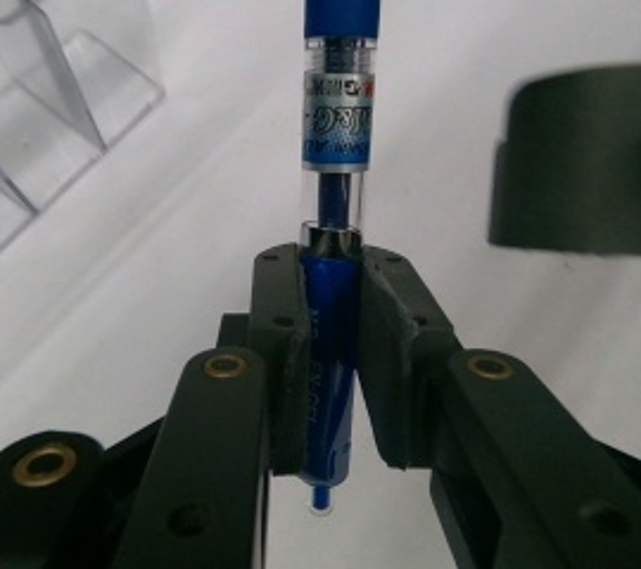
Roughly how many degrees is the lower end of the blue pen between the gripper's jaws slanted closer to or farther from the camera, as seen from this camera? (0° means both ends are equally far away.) 10 degrees farther
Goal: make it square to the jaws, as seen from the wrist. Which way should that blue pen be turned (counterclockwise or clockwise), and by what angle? Turn it 1 degree CCW
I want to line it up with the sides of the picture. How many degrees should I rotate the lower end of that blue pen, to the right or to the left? Turn it 1 degree right
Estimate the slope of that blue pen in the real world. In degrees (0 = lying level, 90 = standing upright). 27 degrees
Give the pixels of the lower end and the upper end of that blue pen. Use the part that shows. <327, 513> and <340, 0>
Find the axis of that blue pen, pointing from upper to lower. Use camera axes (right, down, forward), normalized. [-0.02, 0.98, 0.19]
